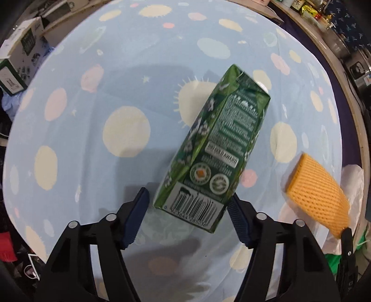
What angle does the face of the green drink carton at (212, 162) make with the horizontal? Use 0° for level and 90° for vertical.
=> 9°
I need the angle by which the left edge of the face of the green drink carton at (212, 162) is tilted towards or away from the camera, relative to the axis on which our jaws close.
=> 4° towards the camera
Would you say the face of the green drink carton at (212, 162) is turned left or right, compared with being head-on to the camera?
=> right
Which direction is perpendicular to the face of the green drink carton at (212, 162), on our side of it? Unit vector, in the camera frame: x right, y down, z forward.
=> (0.09, 0.01, -1.00)
